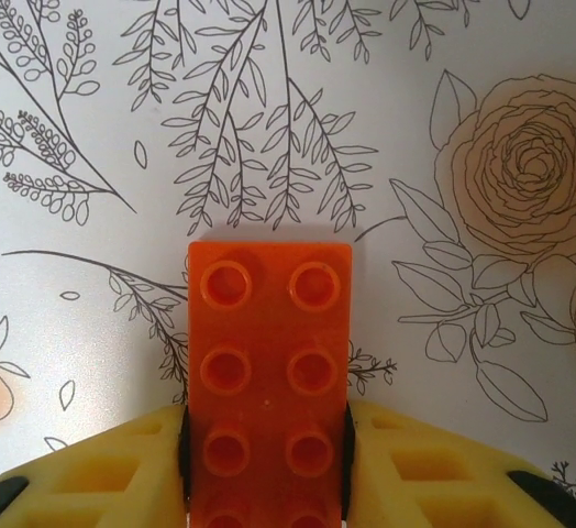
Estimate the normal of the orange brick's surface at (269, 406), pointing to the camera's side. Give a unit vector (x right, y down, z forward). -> x=0.07, y=0.07, z=-1.00
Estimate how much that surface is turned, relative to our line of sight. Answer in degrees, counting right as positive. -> 1
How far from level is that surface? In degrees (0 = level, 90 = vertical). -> 1°
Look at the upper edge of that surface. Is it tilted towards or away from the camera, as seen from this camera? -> Towards
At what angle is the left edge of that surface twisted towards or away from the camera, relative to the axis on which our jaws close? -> 0°
